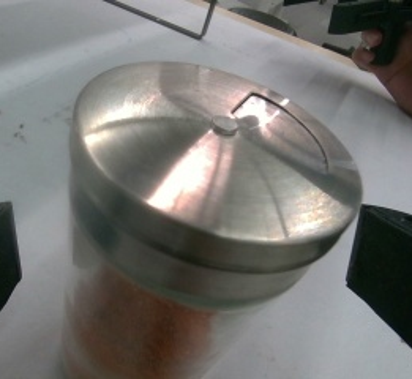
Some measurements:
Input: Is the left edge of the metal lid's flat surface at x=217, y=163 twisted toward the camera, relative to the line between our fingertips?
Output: yes
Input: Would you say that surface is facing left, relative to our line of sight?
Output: no
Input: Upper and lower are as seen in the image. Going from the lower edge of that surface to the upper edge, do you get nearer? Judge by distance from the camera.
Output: no
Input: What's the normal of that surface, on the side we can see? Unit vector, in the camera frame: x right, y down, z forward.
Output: [0.32, -0.68, -0.66]
